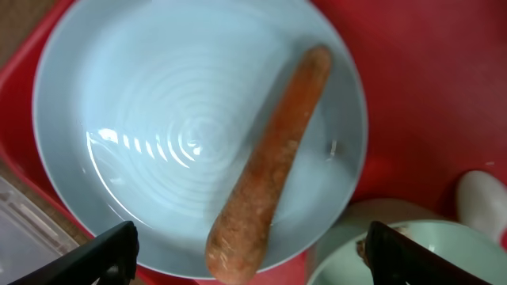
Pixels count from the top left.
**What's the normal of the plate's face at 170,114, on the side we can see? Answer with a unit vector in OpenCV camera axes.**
[0.01, 0.28, -0.96]

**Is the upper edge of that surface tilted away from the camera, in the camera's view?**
No.

